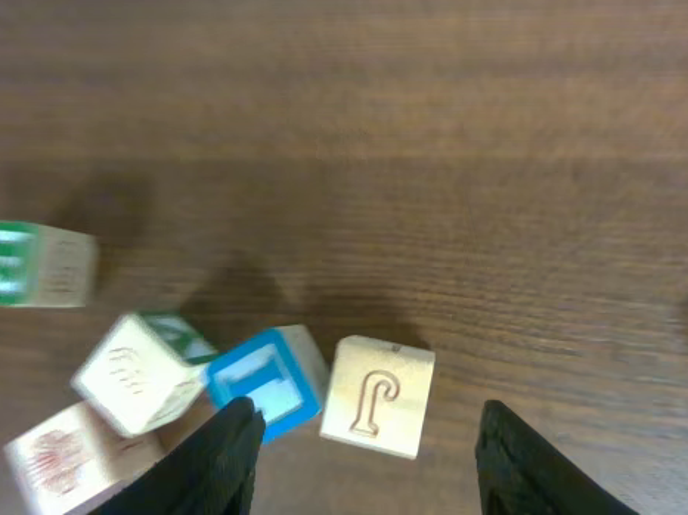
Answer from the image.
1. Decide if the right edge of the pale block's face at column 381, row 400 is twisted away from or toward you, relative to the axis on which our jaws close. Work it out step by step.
Normal (right, down, forward): [-0.19, -0.08, -0.98]
Line between the fingertips: [1.00, 0.01, -0.05]
Result: toward
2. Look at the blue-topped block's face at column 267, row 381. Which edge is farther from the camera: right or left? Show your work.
Normal (right, down, forward): [-0.19, -0.13, -0.97]
Result: left
